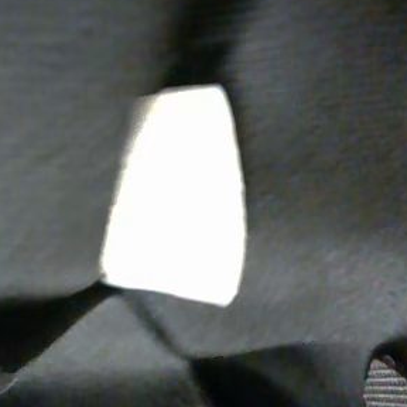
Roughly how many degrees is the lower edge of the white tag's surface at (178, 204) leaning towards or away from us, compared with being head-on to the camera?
Away by 32°.
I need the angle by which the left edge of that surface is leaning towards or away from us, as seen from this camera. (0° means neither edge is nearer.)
Away by 4°.
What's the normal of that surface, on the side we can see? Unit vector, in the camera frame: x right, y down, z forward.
[-0.01, 0.53, -0.85]
